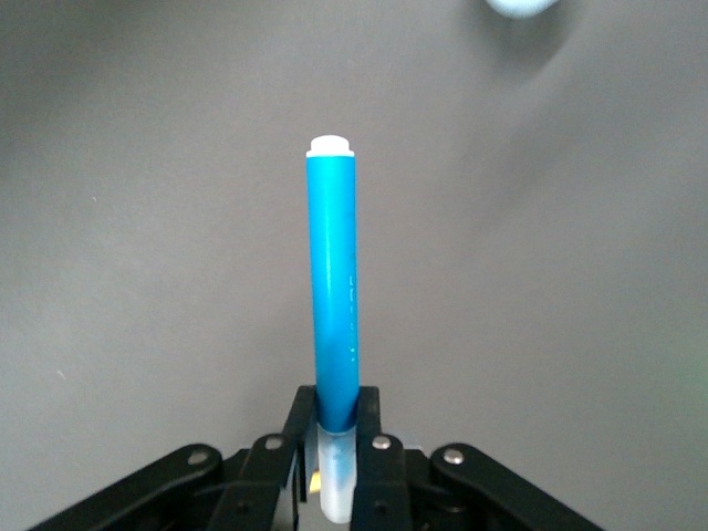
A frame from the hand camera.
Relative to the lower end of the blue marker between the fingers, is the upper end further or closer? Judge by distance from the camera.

Closer

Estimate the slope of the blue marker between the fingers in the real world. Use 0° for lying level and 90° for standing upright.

3°

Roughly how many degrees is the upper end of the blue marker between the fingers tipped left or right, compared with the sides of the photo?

Left by 2°

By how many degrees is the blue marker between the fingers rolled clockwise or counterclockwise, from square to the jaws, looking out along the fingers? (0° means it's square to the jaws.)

0°

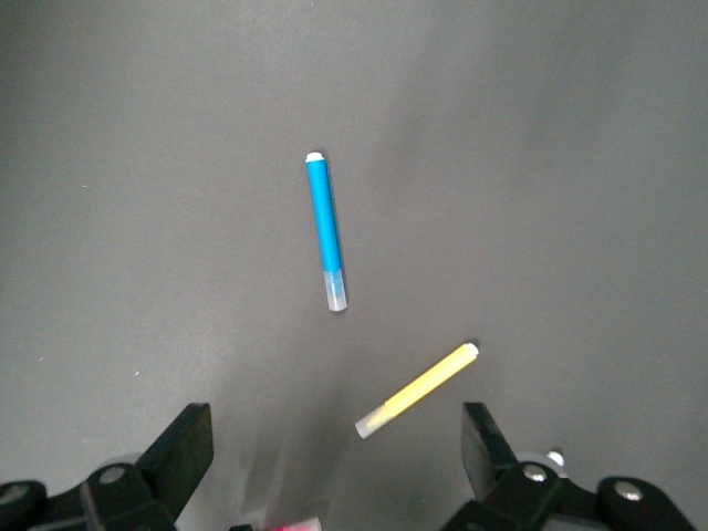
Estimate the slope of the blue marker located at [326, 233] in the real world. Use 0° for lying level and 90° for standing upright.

1°

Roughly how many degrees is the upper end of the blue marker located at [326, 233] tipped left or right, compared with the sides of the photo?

Left by 9°

